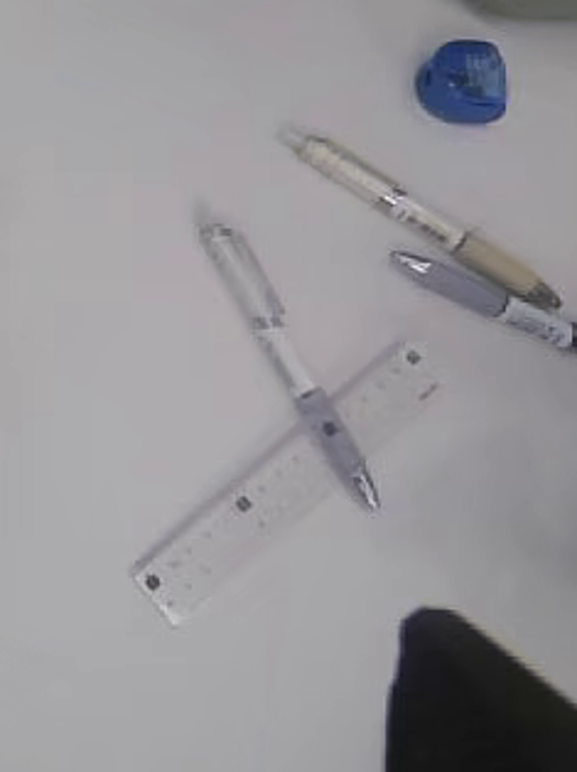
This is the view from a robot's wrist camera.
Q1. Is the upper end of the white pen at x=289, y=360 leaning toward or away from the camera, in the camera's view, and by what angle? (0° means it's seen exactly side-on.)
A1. 6° away.

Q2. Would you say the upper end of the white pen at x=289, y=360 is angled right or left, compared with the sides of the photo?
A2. Left.

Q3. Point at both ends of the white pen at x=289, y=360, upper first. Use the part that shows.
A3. x=208, y=213 and x=372, y=510

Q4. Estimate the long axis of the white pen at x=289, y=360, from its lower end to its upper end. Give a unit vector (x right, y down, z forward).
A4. (-0.47, -0.88, 0.09)

